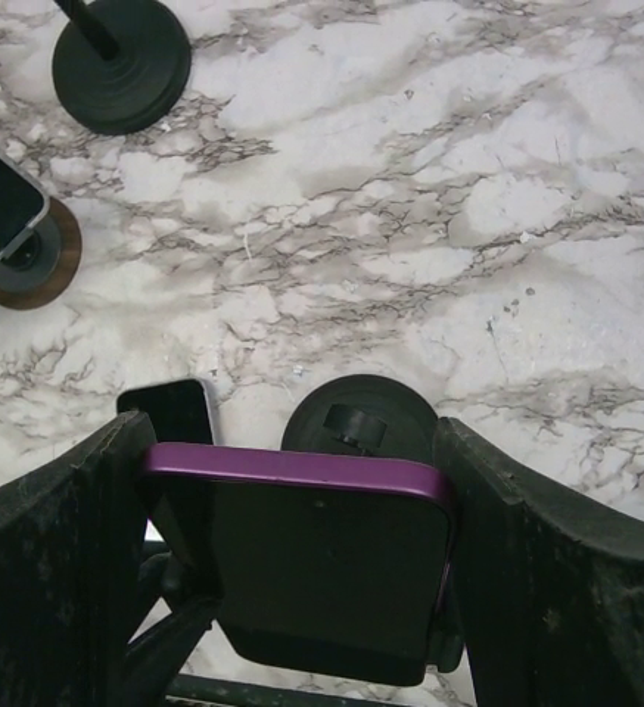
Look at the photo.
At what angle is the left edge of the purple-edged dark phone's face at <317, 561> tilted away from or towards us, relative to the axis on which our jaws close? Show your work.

Normal (right, down, forward): [-0.19, 0.68, -0.71]
Line between the fingertips: [1.00, -0.02, 0.00]
Result: away by 11 degrees

